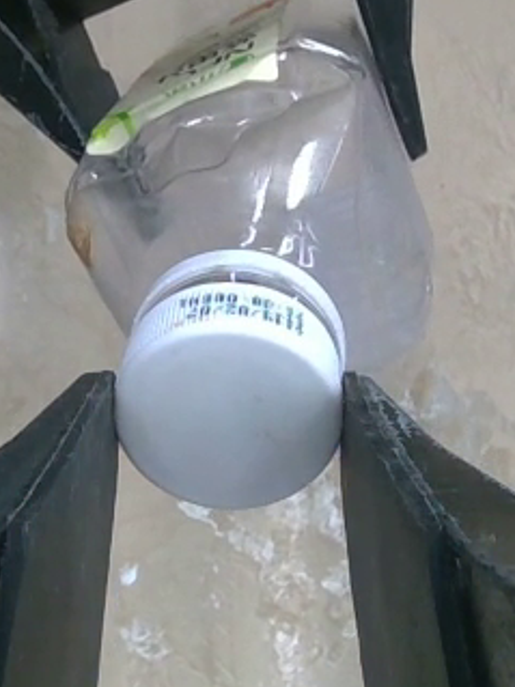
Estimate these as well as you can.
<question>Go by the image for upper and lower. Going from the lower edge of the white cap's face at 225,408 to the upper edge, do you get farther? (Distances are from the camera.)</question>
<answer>no</answer>
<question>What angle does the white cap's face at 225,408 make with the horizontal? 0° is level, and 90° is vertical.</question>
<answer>40 degrees</answer>
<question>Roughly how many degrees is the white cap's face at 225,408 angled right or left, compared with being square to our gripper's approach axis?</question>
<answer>left by 3 degrees</answer>
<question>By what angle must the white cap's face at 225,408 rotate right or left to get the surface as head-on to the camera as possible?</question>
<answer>turn it right by 4 degrees</answer>
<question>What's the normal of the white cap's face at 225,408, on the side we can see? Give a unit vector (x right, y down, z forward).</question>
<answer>(-0.03, 0.46, -0.89)</answer>
